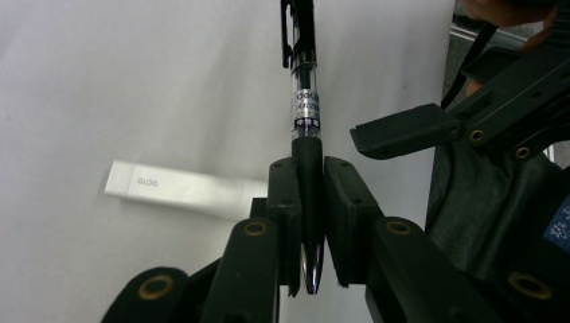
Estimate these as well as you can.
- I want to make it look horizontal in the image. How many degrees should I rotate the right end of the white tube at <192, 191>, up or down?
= turn it up by 10°
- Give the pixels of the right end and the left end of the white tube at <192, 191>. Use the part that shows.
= <265, 204> and <108, 176>
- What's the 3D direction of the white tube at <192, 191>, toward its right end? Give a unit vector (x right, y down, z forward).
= x=0.98, y=0.18, z=0.07
